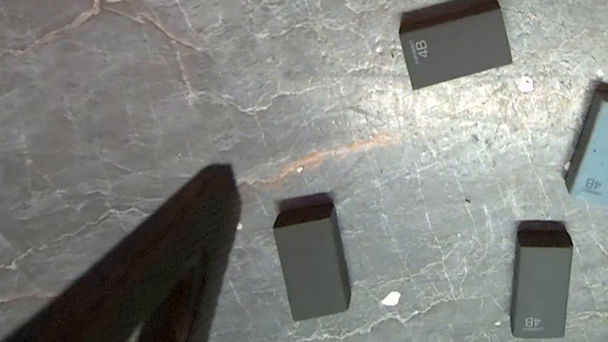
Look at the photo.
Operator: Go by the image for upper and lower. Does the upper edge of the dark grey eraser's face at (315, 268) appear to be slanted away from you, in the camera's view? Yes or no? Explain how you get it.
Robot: Normal (right, down, forward): [-0.22, 0.56, -0.80]
Result: no
